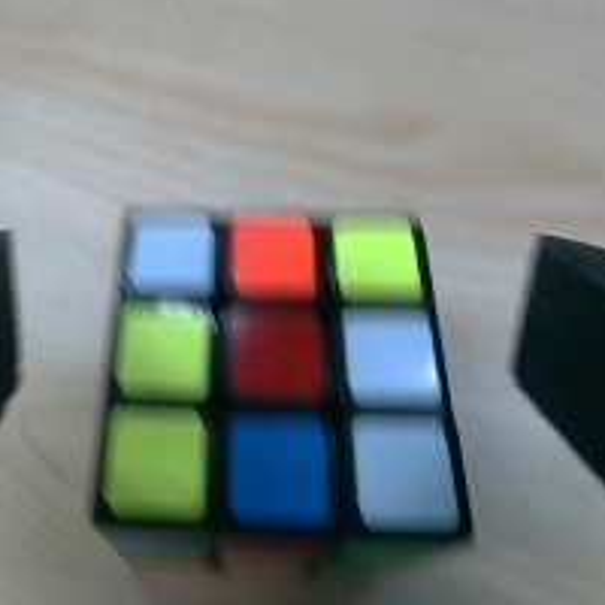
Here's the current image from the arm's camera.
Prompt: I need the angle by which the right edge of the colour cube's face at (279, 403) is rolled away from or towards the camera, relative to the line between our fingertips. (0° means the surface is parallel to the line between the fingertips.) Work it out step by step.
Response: Normal (right, down, forward): (0.07, -0.45, -0.89)
Line between the fingertips: (0.99, 0.00, 0.16)
Result: 4 deg towards

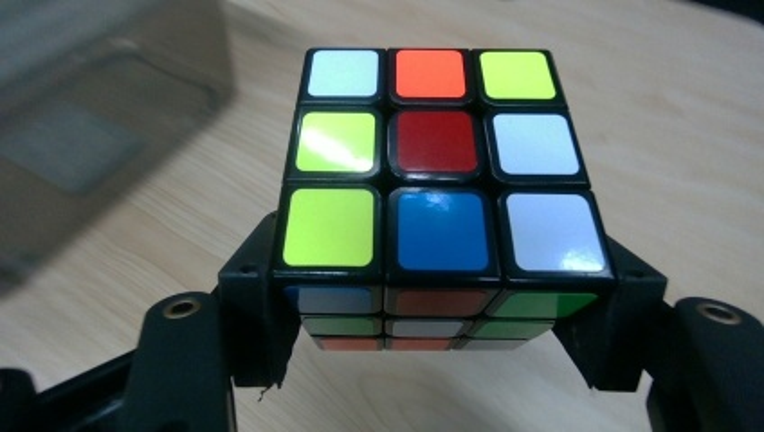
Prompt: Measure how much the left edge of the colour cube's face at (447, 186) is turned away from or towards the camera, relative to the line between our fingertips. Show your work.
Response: Normal (right, down, forward): (-0.01, -0.44, -0.90)
Line between the fingertips: (1.00, 0.01, 0.01)
Result: 1 deg away

